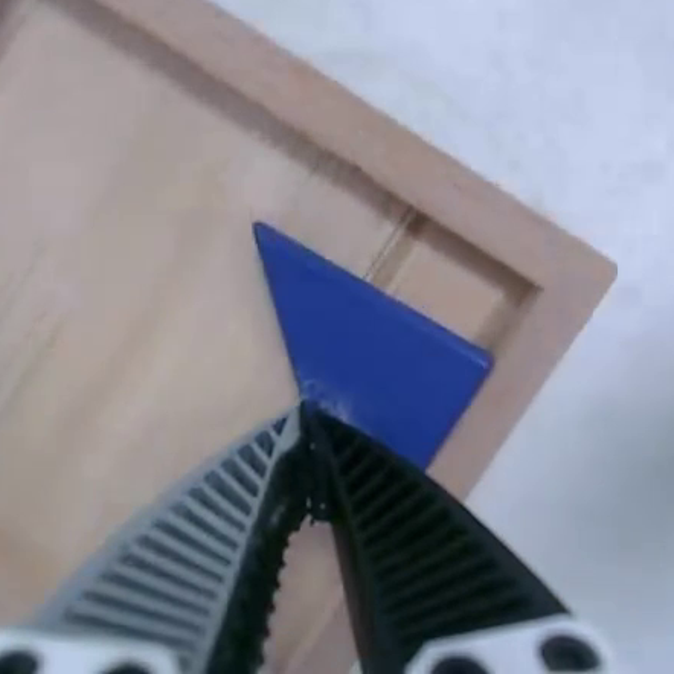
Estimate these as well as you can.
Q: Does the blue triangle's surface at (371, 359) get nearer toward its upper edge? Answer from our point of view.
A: yes
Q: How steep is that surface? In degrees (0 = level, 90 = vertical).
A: 1°
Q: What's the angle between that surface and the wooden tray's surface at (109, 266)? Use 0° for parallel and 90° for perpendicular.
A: 0°
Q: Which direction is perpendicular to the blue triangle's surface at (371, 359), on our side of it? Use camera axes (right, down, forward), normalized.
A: [-0.02, 0.24, -0.97]
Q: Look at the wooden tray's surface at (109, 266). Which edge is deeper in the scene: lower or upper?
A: lower
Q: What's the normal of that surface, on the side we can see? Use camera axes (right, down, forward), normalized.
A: [-0.02, 0.24, -0.97]
